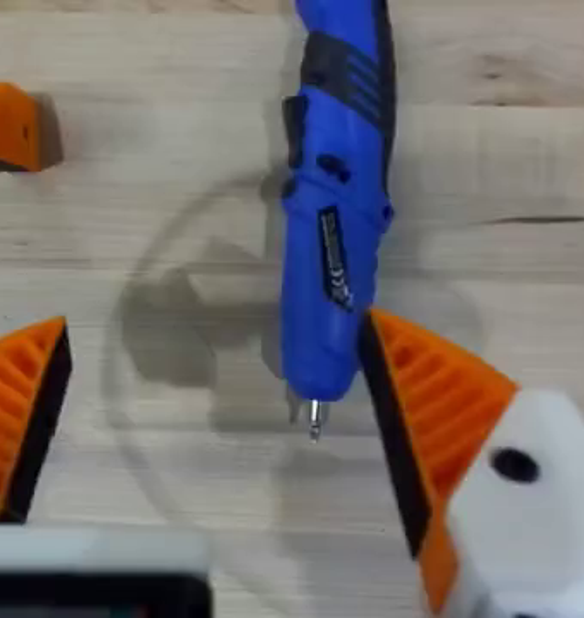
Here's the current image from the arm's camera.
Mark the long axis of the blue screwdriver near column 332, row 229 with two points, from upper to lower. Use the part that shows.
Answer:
column 351, row 0 and column 314, row 438
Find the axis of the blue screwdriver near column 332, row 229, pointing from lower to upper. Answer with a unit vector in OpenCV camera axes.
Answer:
(0.08, -1.00, -0.06)
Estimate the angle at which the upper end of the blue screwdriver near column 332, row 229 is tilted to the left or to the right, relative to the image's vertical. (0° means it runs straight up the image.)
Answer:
5 deg right
